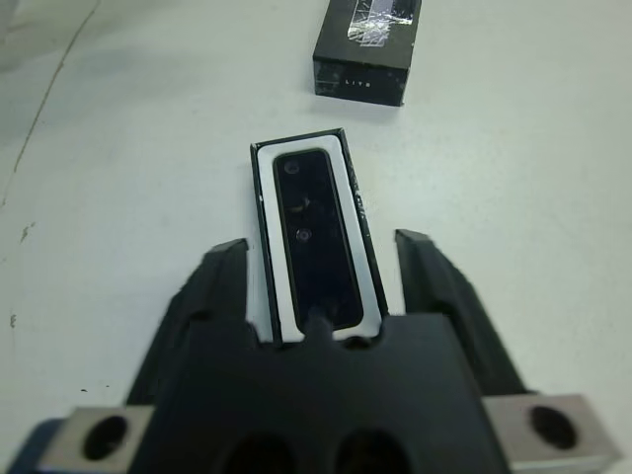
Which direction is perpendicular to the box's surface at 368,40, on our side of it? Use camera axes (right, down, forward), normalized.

(-0.07, -0.33, -0.94)

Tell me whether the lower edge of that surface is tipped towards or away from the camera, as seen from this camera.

towards

